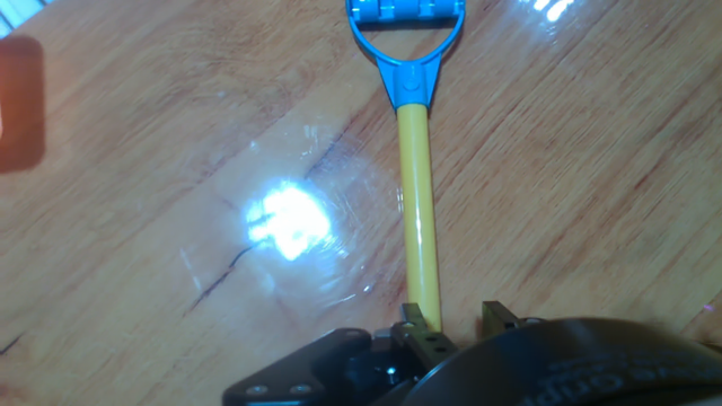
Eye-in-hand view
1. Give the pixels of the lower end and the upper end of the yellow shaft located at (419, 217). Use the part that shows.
(428, 331) and (411, 104)
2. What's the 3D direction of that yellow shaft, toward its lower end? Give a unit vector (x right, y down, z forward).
[0.06, 0.99, -0.11]
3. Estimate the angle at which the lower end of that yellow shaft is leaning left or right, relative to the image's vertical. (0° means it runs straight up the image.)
right by 4°
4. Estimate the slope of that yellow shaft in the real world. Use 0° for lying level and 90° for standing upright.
2°
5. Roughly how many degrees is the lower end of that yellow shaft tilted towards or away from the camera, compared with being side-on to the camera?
towards by 4°
